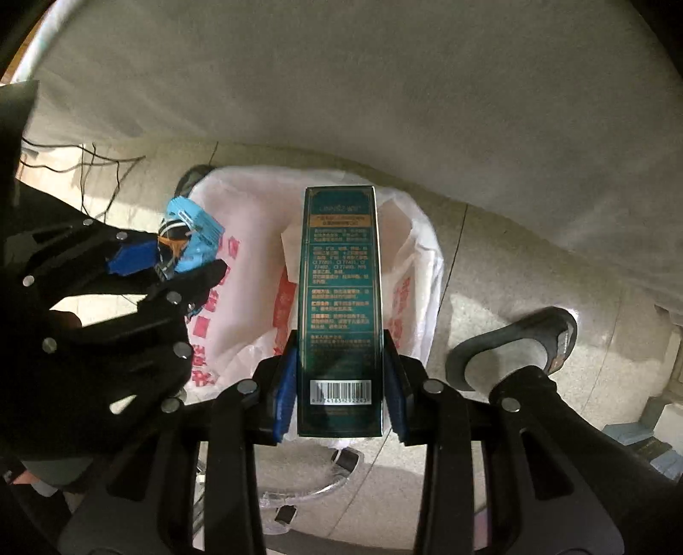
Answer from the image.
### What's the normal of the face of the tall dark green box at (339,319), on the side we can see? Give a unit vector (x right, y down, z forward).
[0.01, -0.31, -0.95]

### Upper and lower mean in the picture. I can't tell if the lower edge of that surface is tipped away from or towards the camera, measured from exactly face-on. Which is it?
Towards

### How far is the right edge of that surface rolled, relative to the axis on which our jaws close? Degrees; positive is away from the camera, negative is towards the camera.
0

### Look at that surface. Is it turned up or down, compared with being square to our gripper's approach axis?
Up

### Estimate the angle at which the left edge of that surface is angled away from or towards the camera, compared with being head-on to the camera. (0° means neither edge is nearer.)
0°

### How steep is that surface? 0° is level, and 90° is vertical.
21°

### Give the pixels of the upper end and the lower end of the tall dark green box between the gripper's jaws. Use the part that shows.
(341,185) and (337,437)

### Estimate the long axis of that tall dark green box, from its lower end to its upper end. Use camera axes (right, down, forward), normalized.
[0.01, -0.95, 0.32]

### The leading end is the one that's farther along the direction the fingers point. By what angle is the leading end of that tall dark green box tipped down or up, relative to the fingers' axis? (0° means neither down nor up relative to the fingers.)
56° up

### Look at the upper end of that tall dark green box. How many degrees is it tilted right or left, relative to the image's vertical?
1° right

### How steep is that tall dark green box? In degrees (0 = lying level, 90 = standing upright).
20°

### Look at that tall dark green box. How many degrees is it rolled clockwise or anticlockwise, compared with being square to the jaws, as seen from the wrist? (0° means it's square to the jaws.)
1° clockwise

